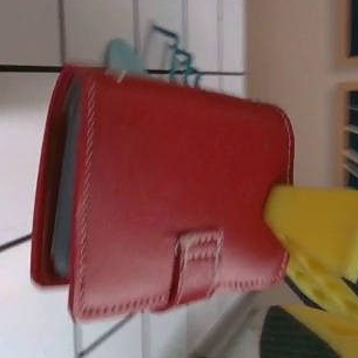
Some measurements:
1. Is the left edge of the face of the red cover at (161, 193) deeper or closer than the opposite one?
closer
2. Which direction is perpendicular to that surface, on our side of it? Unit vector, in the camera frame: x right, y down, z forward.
x=0.71, y=0.08, z=-0.70
